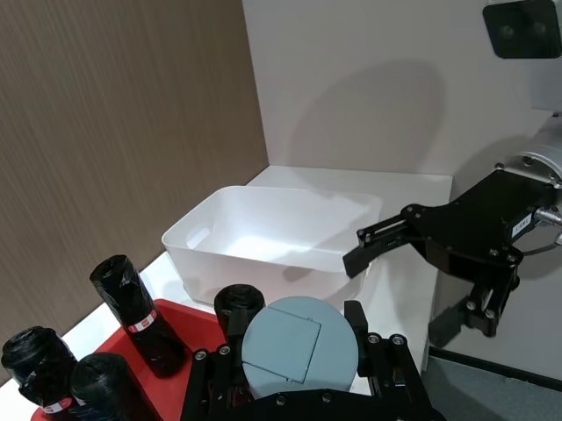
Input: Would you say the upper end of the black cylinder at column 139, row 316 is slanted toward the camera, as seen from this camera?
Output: Yes
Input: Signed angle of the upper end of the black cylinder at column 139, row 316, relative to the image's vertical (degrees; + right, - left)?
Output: -33
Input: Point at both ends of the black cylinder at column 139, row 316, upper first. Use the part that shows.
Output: column 104, row 261 and column 176, row 372
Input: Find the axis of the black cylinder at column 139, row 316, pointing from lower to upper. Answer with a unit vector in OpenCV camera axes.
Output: [-0.29, -0.85, -0.43]
